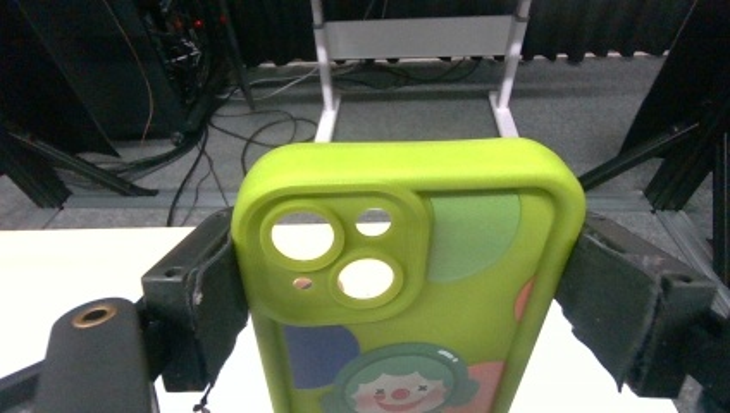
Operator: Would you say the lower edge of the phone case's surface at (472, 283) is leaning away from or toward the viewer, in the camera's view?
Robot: away
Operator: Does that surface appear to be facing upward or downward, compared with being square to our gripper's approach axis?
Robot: down
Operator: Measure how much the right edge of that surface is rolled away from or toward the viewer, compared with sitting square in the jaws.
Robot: away by 4°
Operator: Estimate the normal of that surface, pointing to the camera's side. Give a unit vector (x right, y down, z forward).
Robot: (0.07, 0.46, -0.89)
